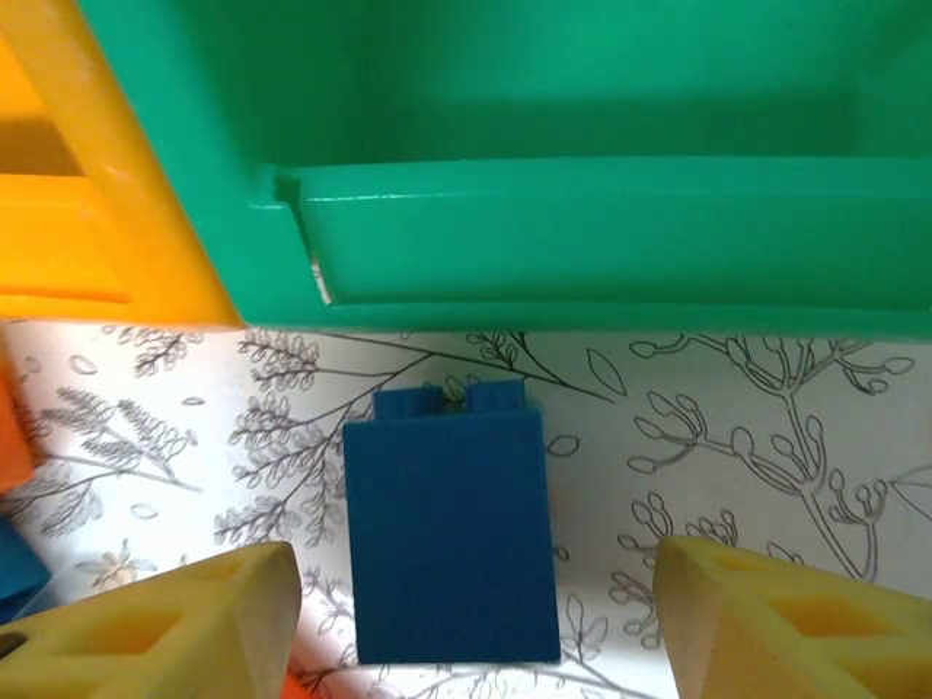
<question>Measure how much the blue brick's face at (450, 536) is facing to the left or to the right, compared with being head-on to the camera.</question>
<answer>Left by 8 degrees.</answer>
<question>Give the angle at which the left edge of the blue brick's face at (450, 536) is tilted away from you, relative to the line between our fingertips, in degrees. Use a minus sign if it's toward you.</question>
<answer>5</answer>
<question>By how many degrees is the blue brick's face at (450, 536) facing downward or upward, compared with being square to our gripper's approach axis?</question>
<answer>Up by 27 degrees.</answer>
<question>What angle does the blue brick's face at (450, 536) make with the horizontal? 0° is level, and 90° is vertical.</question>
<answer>3 degrees.</answer>
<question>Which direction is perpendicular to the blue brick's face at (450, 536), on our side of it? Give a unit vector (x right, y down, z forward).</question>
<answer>(-0.10, -0.04, -0.99)</answer>
